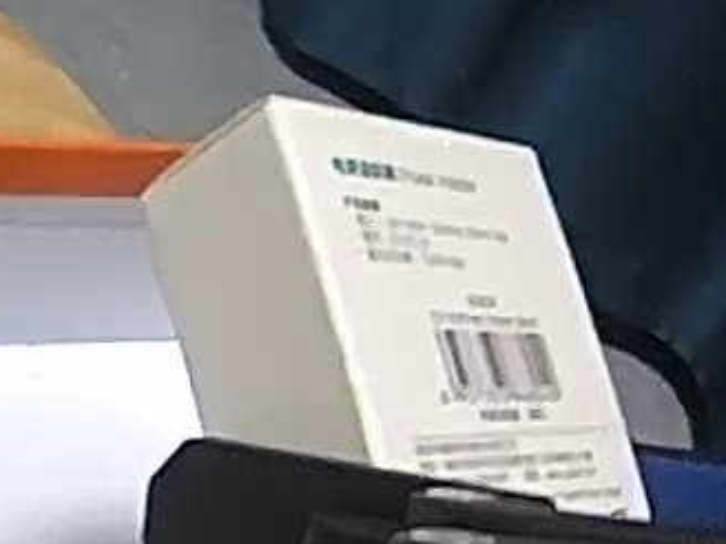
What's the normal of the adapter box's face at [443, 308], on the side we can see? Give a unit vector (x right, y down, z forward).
x=0.69, y=-0.41, z=-0.60
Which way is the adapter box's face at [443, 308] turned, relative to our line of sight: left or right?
right
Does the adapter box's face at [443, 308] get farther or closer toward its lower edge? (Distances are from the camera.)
closer
